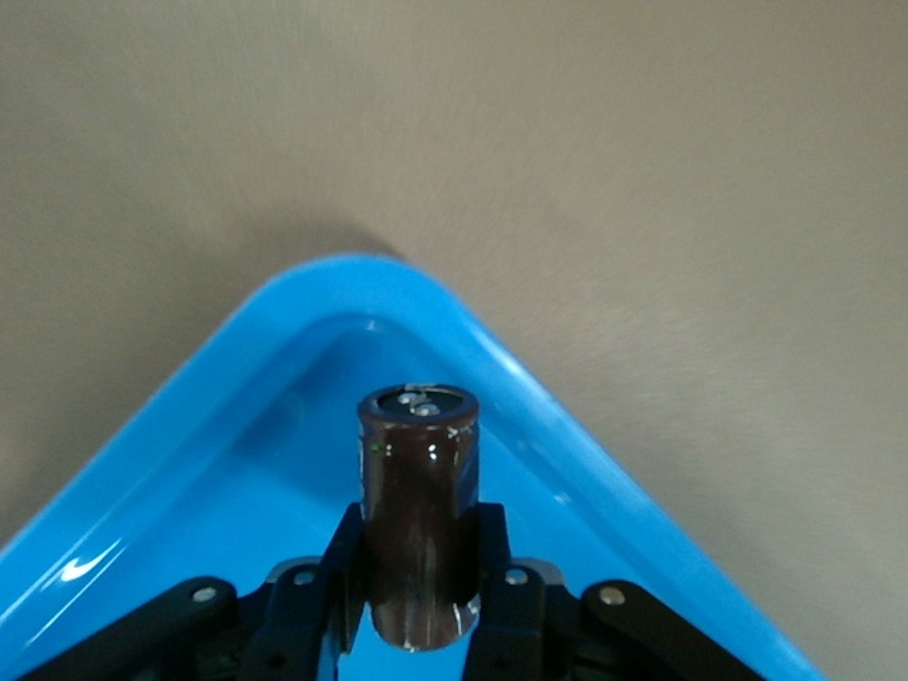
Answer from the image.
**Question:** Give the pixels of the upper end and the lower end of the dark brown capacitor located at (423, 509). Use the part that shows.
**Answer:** (420, 385) and (426, 650)

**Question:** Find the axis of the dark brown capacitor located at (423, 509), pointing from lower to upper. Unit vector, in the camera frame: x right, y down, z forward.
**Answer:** x=-0.01, y=-0.97, z=-0.24

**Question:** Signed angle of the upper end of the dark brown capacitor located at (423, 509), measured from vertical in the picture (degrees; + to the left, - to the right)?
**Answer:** 1

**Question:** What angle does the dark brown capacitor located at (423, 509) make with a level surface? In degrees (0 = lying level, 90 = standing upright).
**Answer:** 0°

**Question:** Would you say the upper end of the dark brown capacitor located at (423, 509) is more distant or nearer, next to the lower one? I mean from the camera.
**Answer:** Nearer

